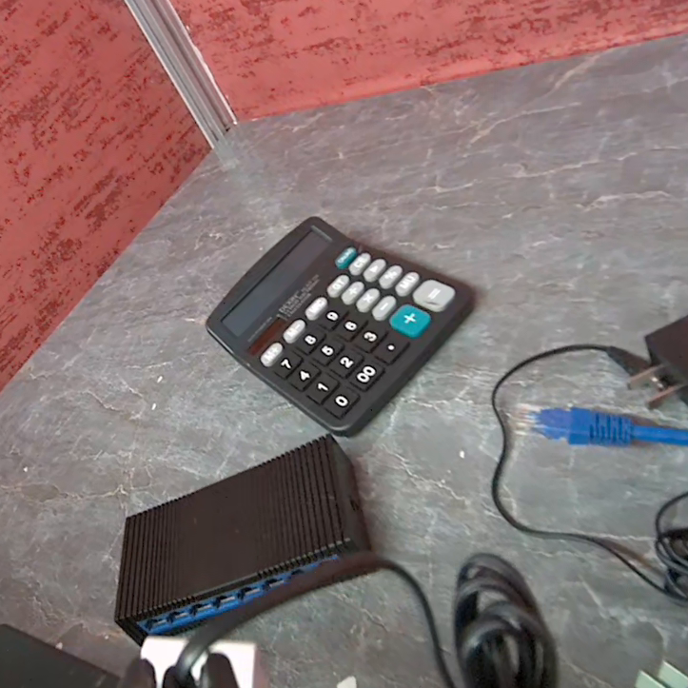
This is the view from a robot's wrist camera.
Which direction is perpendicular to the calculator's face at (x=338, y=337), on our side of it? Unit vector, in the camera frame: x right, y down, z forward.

x=-0.32, y=-0.63, z=-0.71

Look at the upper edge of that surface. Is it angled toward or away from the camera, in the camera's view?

Away

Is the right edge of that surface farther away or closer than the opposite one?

Closer

